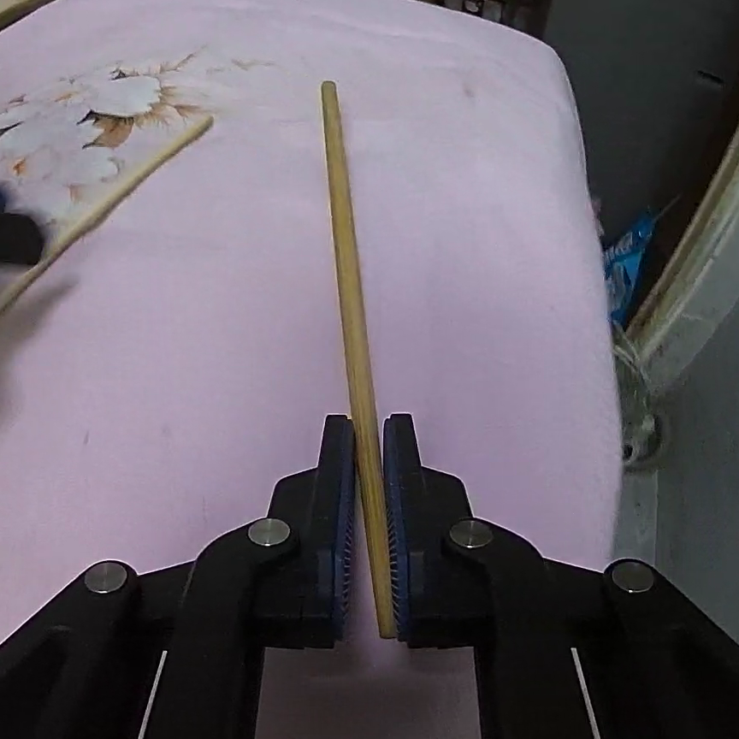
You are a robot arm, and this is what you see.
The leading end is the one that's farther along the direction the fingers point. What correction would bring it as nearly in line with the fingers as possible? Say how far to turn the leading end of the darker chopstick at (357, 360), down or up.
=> turn it 33° down
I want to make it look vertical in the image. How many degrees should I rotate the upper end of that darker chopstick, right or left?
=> turn it 6° right
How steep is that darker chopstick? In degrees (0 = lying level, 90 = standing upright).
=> 0°
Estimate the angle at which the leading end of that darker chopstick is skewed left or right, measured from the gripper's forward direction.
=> 6° left
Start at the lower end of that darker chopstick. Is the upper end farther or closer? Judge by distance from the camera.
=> farther
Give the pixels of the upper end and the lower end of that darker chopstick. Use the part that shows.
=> (327, 80) and (389, 638)
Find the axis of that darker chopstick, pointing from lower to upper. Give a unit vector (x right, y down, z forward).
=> x=-0.10, y=-0.82, z=0.56
